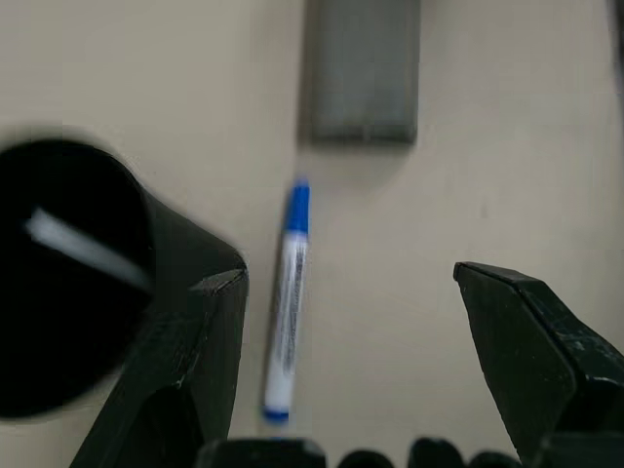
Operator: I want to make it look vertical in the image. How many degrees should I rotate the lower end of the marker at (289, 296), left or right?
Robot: Turn it right by 6 degrees.
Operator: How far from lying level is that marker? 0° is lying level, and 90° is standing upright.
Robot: 3 degrees.
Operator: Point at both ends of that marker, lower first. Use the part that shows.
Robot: (276, 423) and (302, 180)
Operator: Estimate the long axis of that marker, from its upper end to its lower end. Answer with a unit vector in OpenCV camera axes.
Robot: [-0.10, 0.99, -0.06]
